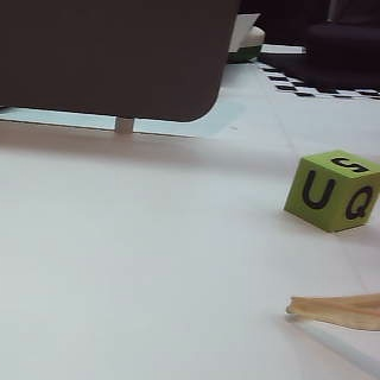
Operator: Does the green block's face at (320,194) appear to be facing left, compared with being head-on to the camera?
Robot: yes
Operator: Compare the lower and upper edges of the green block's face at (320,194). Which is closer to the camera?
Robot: upper
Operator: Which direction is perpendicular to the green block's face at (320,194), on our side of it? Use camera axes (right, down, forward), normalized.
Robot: x=-0.74, y=0.14, z=-0.66
